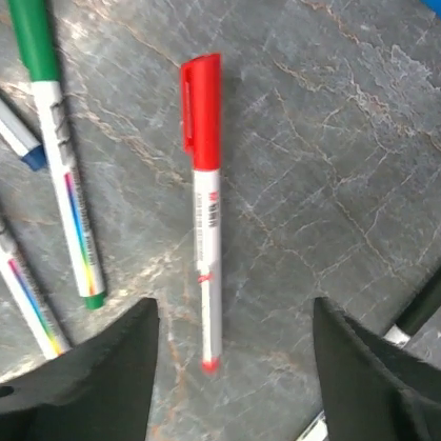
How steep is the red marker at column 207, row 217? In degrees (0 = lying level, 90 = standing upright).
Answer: 12 degrees.
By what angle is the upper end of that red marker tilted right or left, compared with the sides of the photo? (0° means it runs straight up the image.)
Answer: Left by 3 degrees.
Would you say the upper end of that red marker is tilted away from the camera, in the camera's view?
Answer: No.
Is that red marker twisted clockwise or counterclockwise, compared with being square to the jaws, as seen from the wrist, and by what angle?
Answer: 0 degrees.
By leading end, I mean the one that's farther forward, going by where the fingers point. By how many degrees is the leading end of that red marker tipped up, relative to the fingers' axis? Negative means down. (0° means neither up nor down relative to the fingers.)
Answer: 71
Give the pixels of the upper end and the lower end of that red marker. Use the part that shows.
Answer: column 200, row 54 and column 214, row 371
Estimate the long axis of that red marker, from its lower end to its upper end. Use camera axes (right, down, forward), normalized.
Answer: x=-0.02, y=-0.89, z=-0.46
